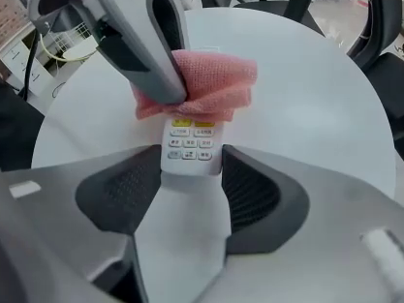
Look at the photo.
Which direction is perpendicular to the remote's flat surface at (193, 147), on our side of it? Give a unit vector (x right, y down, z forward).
(-0.07, -0.26, -0.96)
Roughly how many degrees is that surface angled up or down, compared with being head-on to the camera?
16° up
